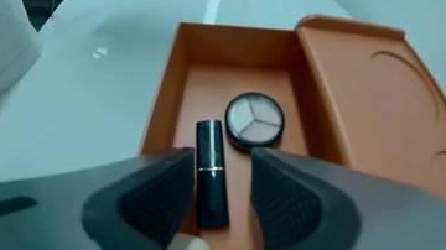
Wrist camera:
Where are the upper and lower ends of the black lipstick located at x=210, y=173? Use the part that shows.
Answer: x=208, y=120 and x=212, y=229
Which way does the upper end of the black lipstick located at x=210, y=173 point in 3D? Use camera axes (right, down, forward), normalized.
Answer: x=-0.05, y=-0.95, z=0.31
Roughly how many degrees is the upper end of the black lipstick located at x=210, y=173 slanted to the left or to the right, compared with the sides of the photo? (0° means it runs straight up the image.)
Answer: 2° left
